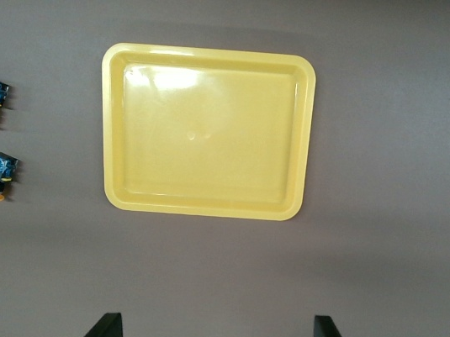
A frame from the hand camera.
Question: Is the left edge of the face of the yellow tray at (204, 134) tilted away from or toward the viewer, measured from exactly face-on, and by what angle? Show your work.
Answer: Normal (right, down, forward): (-0.05, 0.12, -0.99)
Result: 6° away

